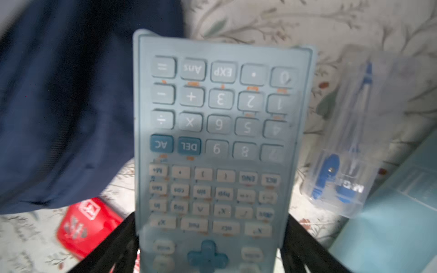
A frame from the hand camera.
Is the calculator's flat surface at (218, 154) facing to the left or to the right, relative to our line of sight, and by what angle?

To the right by 2°.

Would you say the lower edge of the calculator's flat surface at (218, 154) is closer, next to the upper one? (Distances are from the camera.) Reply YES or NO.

NO

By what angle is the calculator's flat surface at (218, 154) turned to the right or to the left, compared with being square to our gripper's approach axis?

To the left by 1°.

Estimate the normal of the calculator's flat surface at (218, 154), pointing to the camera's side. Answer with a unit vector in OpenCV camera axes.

x=0.03, y=0.19, z=-0.98

